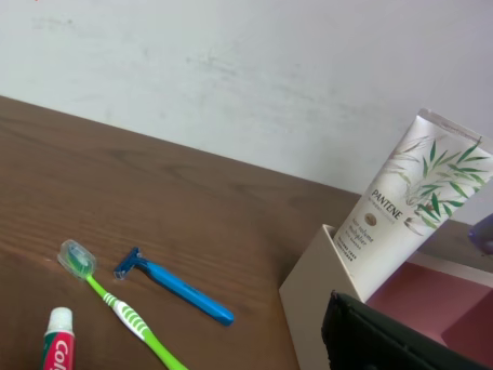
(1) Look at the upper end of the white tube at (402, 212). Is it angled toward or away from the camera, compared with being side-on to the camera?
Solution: Toward the camera.
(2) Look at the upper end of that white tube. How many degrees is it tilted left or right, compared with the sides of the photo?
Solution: Right by 38°.
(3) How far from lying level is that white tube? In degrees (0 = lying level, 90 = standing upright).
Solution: 89°.
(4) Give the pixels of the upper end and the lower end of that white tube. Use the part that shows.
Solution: (470, 125) and (343, 287)
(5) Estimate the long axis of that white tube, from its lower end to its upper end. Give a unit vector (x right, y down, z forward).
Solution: (0.38, -0.83, -0.40)
